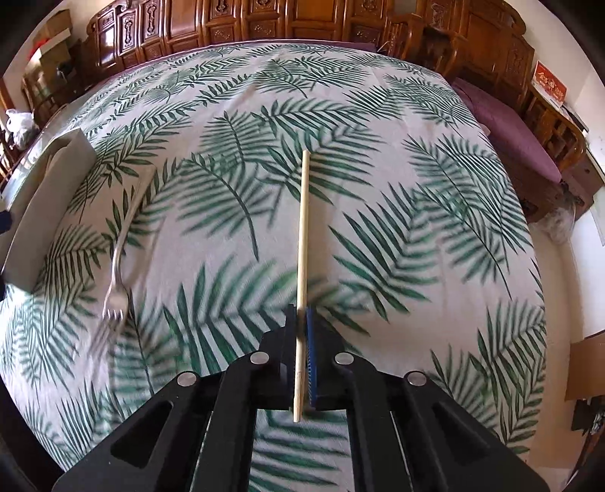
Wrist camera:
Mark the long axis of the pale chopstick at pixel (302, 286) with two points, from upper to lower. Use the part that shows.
(304, 149) and (299, 422)
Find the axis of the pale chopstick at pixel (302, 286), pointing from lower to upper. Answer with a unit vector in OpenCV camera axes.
[0.02, -0.88, 0.48]
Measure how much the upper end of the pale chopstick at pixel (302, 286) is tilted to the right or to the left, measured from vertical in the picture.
to the right by 1°
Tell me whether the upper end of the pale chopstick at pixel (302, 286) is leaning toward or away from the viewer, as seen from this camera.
away from the viewer
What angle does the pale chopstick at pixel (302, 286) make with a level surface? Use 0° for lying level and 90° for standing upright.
2°
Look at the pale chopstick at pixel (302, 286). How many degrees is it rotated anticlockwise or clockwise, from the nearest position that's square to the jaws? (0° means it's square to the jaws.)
clockwise by 1°
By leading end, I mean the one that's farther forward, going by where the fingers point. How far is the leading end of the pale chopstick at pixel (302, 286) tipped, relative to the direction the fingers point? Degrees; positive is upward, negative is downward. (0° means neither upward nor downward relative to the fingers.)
49
